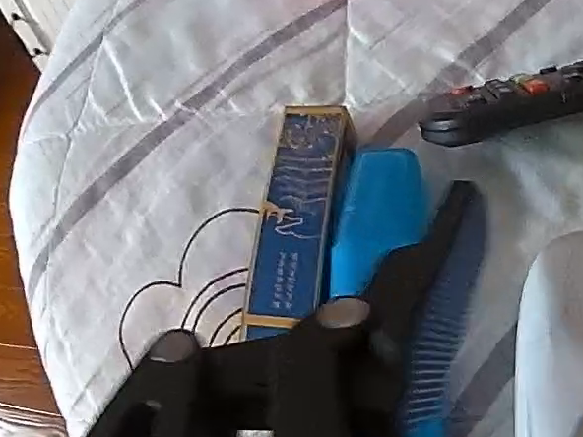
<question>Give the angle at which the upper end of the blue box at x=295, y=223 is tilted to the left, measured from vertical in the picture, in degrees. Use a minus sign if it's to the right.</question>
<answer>-12</answer>
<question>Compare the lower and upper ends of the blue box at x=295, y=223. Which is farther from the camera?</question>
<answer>Upper</answer>
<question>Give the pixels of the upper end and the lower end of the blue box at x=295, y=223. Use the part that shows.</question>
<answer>x=325, y=100 and x=273, y=346</answer>
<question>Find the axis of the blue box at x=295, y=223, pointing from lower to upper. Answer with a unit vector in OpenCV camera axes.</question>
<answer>[0.23, -0.88, 0.41]</answer>
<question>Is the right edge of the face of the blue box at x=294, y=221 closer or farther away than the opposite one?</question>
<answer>Closer</answer>
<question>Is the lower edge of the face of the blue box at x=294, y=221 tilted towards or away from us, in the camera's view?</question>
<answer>Towards</answer>
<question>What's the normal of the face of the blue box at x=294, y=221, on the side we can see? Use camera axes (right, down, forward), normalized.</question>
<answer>[-0.36, -0.47, -0.81]</answer>
